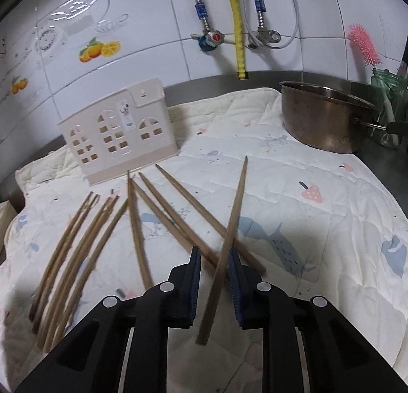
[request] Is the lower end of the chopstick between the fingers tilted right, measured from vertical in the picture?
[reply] No
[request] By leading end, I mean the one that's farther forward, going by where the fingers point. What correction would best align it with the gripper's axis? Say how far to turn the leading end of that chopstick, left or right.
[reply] Turn it left by 16 deg
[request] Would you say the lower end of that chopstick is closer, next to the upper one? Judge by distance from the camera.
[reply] Yes
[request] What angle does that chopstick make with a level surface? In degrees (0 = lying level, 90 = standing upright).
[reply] 2 deg
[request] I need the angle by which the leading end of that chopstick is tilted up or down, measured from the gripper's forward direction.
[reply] Up by 29 deg
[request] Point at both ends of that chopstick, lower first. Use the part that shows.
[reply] 200,344 and 247,157
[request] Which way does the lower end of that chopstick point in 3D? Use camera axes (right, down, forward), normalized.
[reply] (-0.28, 0.63, -0.72)
